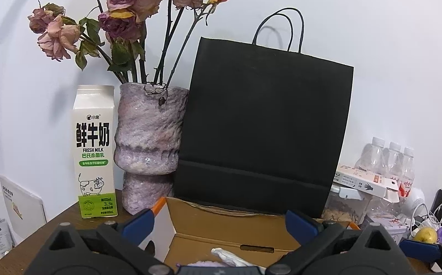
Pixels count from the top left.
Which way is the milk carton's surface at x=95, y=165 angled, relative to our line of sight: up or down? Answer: down
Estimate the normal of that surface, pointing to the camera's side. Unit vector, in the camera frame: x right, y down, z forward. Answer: x=0.53, y=0.19, z=-0.83
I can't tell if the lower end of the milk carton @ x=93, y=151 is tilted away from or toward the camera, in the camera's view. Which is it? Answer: away
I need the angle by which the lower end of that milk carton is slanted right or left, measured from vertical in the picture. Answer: right by 2 degrees
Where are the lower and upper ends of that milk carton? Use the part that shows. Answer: x=100, y=218 and x=96, y=85
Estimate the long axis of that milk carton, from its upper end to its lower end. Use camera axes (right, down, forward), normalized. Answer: x=-0.11, y=0.99, z=0.13
